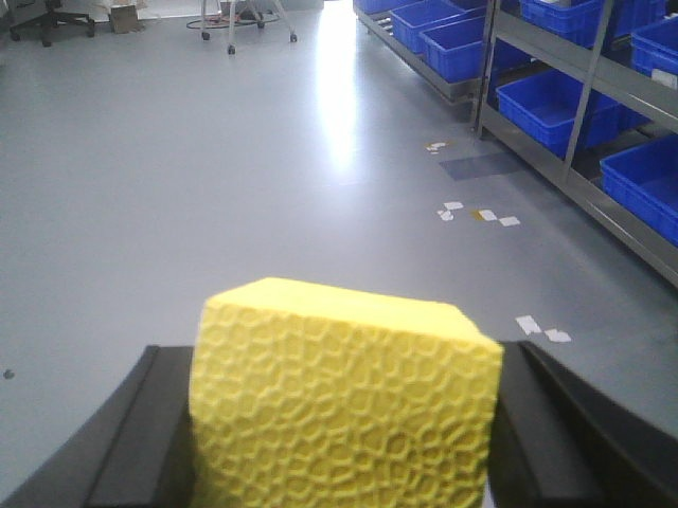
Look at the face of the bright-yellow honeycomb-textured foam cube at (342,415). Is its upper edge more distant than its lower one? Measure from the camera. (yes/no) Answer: no
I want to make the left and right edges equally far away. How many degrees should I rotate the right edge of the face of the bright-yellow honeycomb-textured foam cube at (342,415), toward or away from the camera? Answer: turn it toward the camera by 1 degree
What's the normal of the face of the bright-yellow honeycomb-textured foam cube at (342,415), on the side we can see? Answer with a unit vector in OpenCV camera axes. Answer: (0.02, 0.14, -0.99)
